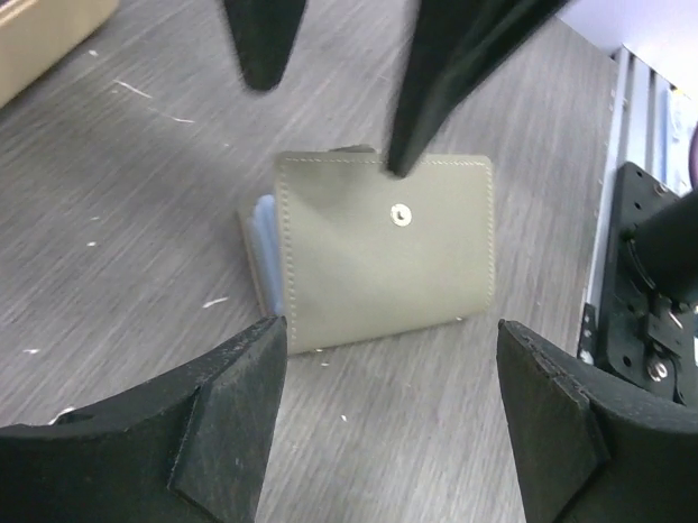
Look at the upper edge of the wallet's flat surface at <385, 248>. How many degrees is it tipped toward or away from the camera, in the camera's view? 6° toward
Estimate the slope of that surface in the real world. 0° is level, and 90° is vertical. 35°
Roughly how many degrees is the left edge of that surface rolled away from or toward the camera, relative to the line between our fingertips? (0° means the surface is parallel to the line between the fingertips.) 30° toward
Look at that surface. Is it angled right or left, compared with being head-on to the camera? right
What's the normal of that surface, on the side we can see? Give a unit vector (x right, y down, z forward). (0.40, 0.12, -0.91)
